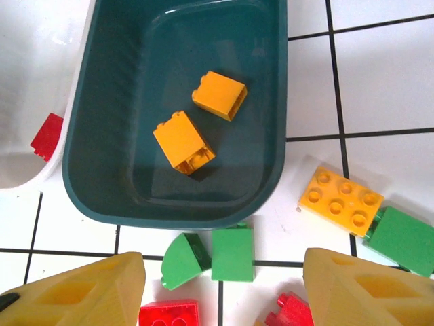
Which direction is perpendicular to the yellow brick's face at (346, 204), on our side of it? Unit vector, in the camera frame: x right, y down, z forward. [-0.29, -0.24, -0.93]
